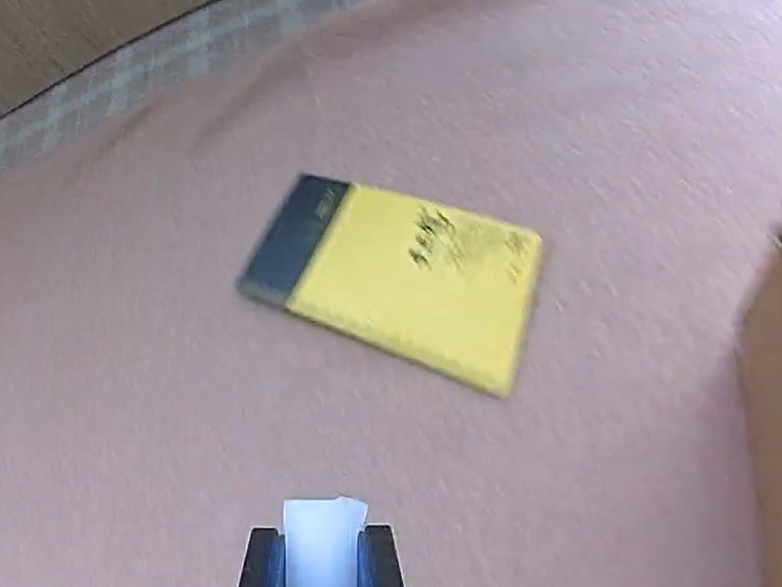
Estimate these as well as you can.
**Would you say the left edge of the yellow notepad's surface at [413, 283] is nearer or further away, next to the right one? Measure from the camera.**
Further away.

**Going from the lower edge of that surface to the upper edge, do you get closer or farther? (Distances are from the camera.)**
Farther.

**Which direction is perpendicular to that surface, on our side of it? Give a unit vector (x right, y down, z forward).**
(-0.32, -0.39, -0.87)

